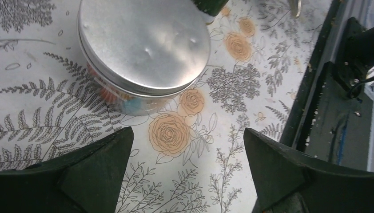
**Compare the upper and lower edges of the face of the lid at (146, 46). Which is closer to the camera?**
The lower edge.

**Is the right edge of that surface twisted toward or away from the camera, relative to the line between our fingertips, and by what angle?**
22° away from the camera.

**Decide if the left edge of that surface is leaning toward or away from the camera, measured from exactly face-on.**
Toward the camera.

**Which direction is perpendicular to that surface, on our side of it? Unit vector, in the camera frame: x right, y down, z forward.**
[0.37, -0.24, -0.90]

